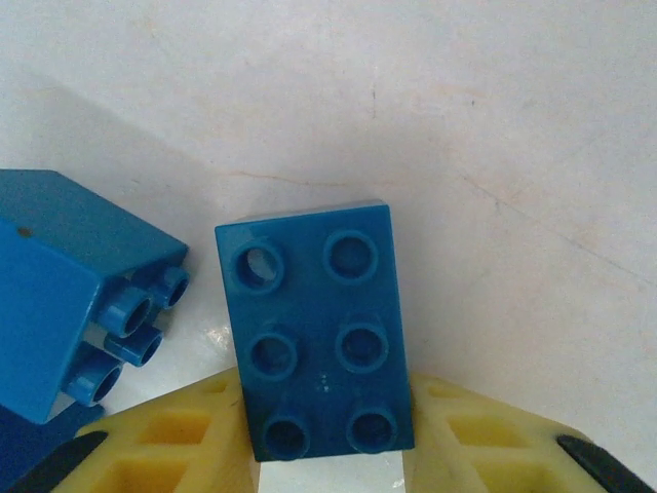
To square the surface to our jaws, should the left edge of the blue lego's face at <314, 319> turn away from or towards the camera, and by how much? turn it 3° towards the camera
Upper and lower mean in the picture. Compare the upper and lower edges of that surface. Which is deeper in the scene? the lower edge
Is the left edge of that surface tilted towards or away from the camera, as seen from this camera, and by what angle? 5° away from the camera
